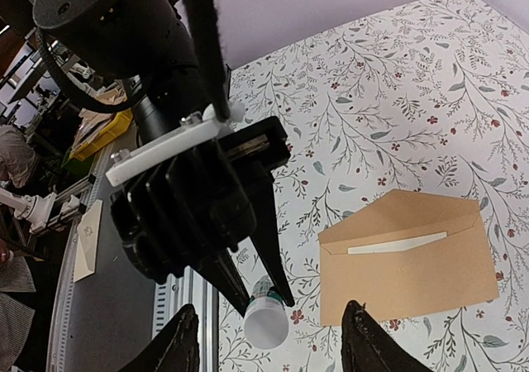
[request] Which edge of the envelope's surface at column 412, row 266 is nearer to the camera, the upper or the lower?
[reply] lower
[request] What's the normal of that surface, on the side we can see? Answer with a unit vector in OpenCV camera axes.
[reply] (-0.45, -0.48, -0.75)
